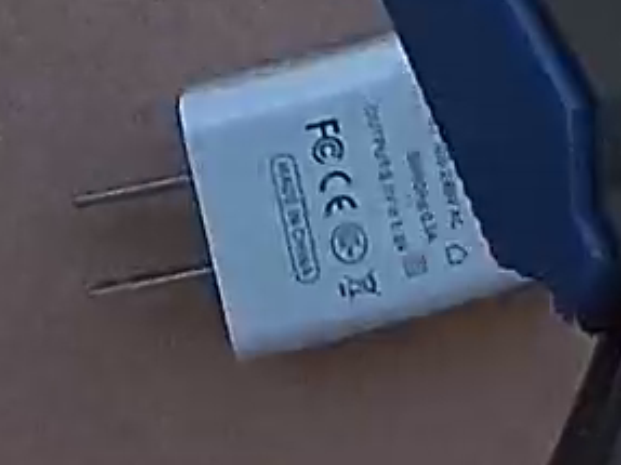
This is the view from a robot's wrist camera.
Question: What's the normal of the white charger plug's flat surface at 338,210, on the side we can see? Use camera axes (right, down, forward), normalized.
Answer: x=-0.01, y=0.23, z=-0.97

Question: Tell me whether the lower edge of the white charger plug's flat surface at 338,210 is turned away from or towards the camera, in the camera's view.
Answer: away

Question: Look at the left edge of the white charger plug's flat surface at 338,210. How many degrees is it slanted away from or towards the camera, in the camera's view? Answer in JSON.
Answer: {"direction": "towards", "degrees": 1}

